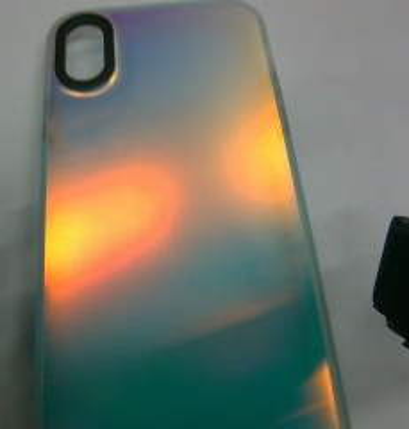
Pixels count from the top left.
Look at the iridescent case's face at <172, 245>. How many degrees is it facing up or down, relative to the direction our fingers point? up by 36°
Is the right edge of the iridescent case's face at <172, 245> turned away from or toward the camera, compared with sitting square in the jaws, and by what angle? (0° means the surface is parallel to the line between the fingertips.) 0°
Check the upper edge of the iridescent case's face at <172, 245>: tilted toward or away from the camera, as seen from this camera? away from the camera
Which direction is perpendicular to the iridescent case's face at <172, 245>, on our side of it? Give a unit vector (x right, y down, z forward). [0.14, -0.32, -0.94]
